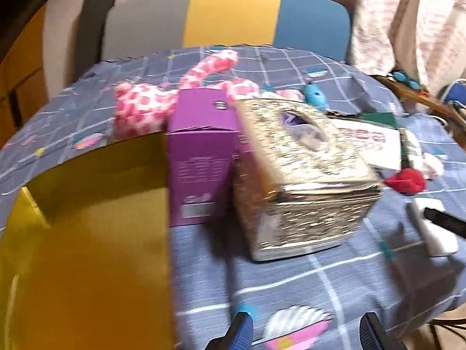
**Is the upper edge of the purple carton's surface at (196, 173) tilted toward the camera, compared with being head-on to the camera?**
Yes.

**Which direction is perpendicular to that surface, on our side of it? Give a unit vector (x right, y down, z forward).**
x=0.15, y=0.63, z=-0.76

